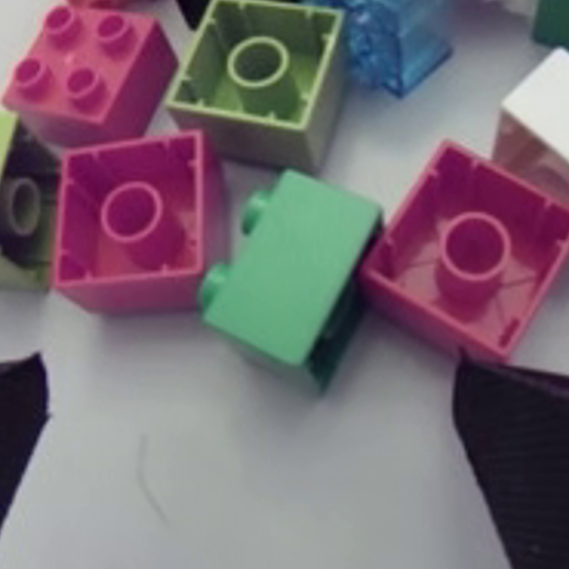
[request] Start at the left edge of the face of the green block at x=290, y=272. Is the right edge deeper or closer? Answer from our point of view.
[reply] Closer
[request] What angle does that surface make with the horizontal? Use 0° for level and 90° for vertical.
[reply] 1 deg
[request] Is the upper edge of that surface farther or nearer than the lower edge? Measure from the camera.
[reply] Farther
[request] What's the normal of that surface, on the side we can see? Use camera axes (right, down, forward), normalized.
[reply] x=-0.16, y=-0.31, z=-0.94
